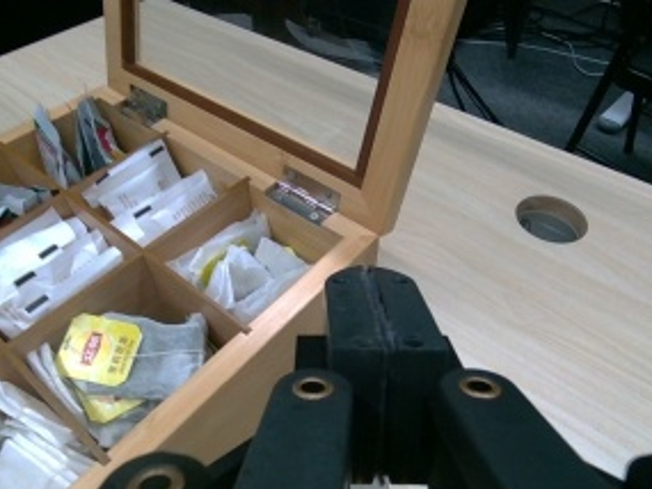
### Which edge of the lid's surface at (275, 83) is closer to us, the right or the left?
The right edge

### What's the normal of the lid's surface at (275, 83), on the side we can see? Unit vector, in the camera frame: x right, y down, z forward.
x=-0.59, y=0.29, z=-0.75

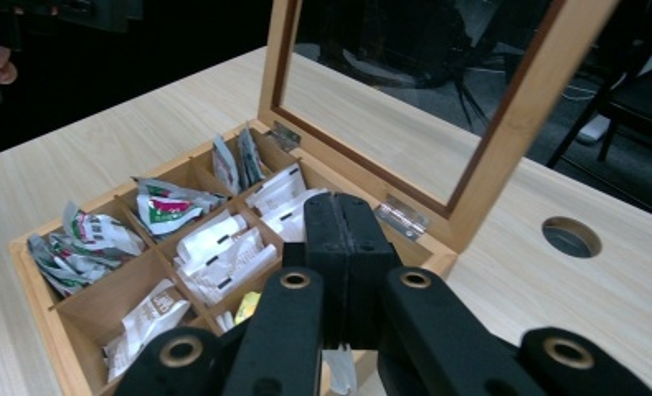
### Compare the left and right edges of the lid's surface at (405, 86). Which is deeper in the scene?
The left edge

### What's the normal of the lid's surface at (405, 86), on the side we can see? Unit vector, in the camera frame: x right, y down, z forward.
x=-0.68, y=0.27, z=-0.68

